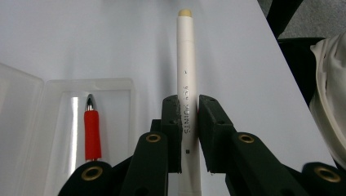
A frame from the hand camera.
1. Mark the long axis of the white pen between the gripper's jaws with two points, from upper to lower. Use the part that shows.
(183, 9) and (191, 195)
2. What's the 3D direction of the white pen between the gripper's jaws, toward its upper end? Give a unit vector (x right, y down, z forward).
x=-0.02, y=-0.97, z=0.22
